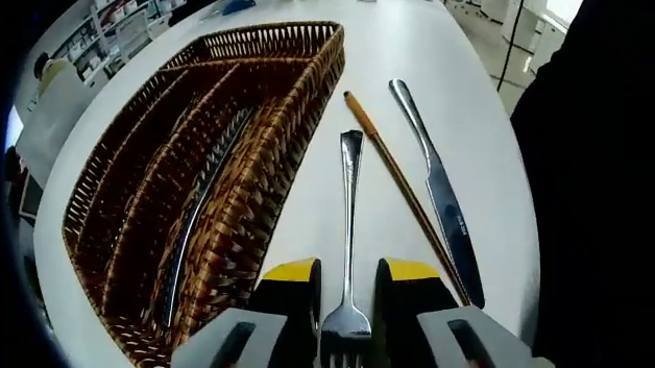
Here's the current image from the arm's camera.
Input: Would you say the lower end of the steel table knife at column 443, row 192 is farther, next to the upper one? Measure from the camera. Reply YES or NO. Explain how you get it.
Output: Ends: lower column 474, row 309; upper column 394, row 79
Axis, upper to lower (right, down, forward): (0.09, 0.87, -0.49)
Result: NO
